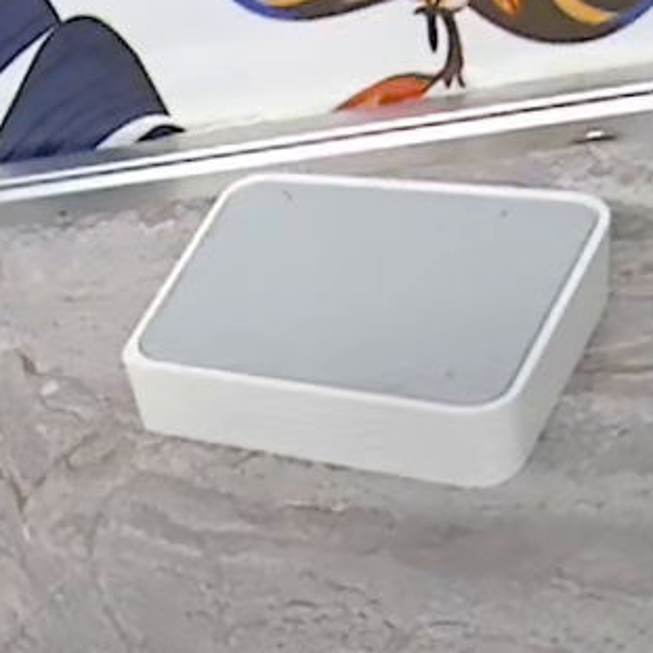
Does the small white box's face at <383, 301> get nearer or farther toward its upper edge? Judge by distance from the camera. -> Farther.
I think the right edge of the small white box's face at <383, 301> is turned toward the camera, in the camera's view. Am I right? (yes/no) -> Yes.
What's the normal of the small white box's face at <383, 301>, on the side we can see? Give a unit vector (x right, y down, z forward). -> (-0.16, -0.77, -0.62)
